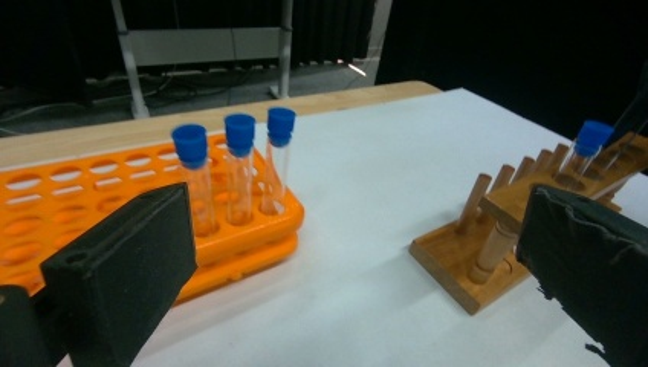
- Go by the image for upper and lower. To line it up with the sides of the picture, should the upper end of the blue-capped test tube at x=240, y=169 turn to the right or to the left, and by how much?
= turn it 1 degree to the right
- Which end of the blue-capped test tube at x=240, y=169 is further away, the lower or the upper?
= the lower end
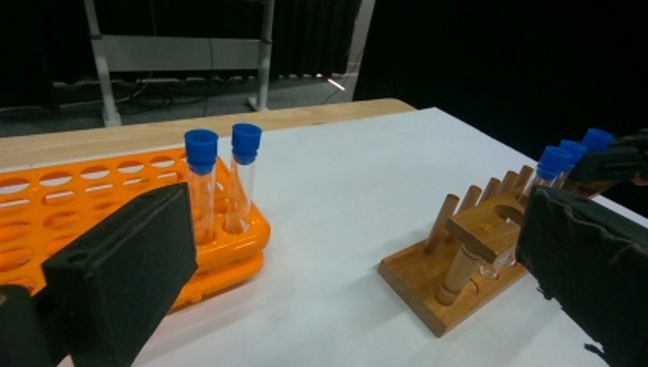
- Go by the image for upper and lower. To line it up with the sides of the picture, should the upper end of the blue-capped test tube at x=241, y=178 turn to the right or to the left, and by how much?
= turn it 7 degrees to the left
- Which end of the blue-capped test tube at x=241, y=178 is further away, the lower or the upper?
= the lower end
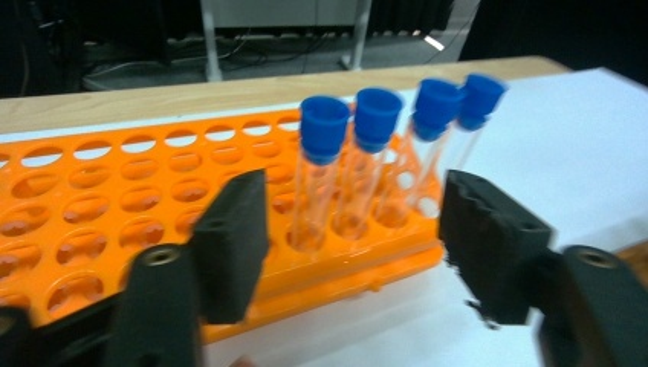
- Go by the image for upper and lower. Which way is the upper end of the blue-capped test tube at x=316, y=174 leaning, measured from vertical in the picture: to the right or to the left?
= to the right
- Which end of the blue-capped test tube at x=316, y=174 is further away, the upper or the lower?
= the lower end
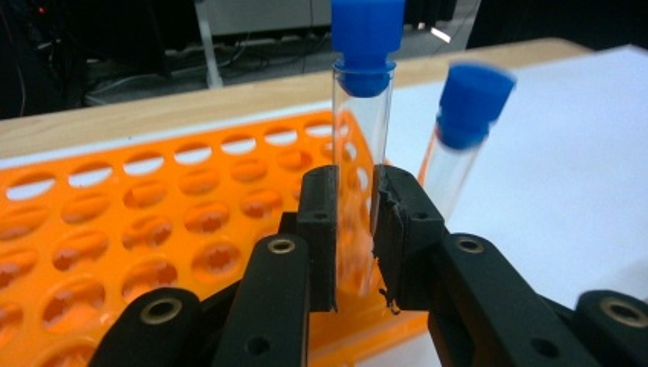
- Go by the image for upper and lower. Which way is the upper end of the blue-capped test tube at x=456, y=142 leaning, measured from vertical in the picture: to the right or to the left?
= to the right
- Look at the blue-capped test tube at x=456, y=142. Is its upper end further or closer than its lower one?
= closer
